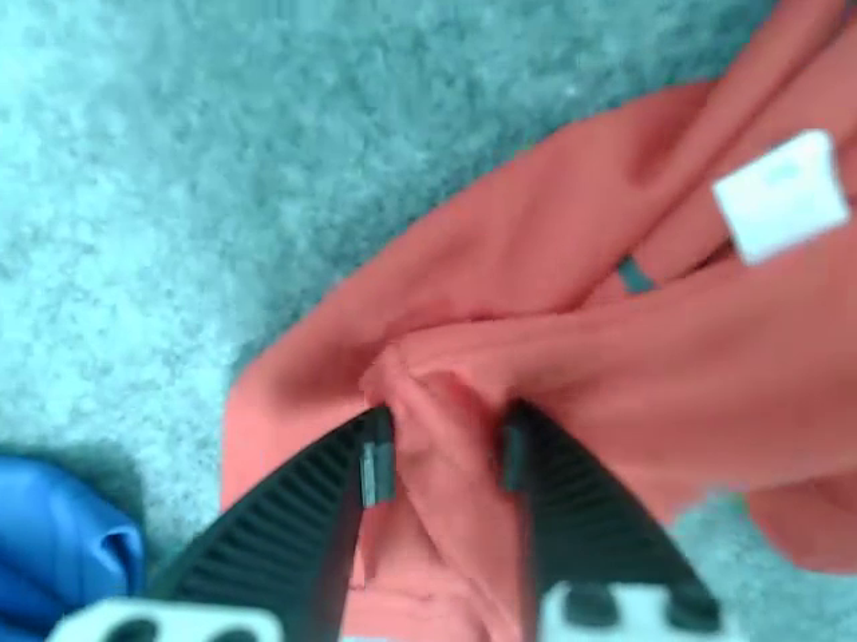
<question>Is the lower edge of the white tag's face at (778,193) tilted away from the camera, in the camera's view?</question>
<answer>yes</answer>
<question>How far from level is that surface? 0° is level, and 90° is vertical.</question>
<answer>6 degrees</answer>
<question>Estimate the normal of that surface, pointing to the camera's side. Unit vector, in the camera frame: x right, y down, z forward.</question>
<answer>x=-0.03, y=0.50, z=-0.86</answer>
